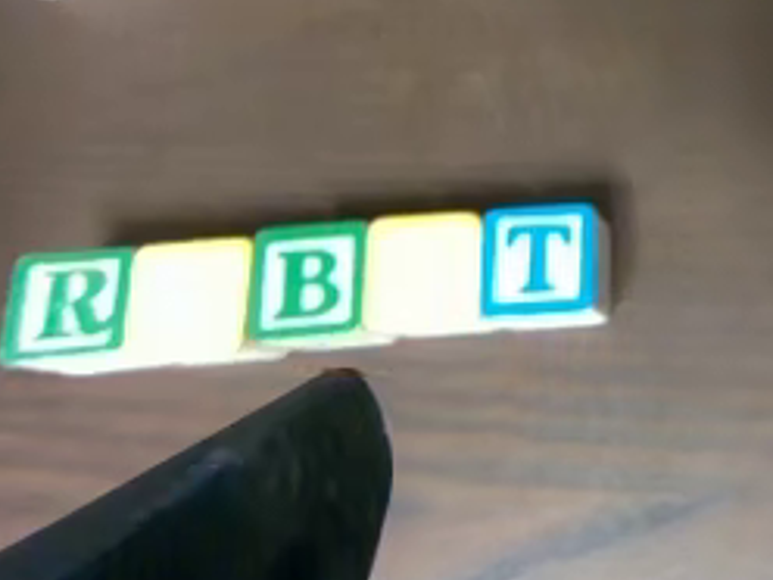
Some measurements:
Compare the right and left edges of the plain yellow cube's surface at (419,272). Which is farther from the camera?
Left
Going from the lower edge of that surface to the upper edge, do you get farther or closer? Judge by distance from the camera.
Farther
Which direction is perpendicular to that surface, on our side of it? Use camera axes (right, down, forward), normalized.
[-0.36, -0.13, -0.93]
